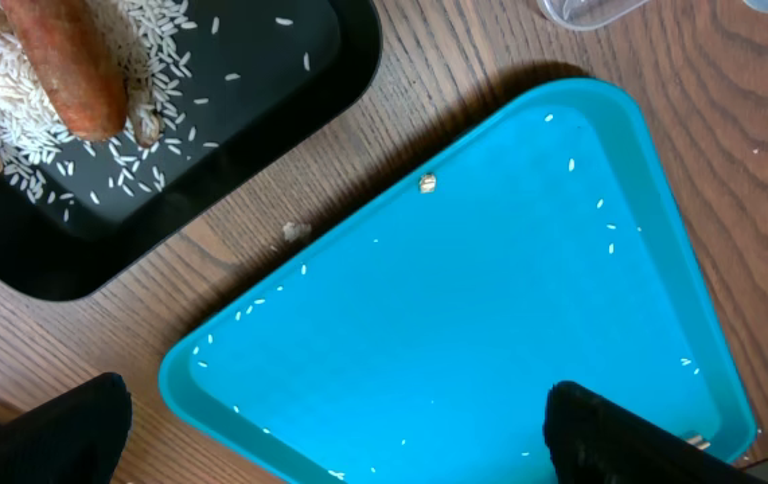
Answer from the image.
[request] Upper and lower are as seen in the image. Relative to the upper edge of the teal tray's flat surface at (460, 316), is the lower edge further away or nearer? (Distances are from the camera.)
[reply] further away
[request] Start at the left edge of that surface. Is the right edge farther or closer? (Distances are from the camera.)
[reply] farther
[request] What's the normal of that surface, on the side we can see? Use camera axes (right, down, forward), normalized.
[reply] [0.19, 0.50, -0.84]
